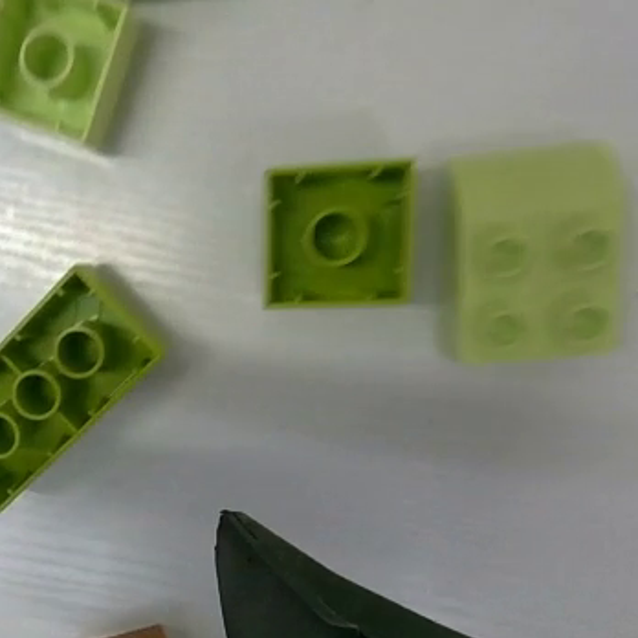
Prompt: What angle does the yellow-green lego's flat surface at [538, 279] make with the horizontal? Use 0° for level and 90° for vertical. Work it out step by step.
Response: Normal (right, down, forward): (0.07, 0.10, -0.99)
Up: (0.09, 0.08, -0.99)
Result: 2°

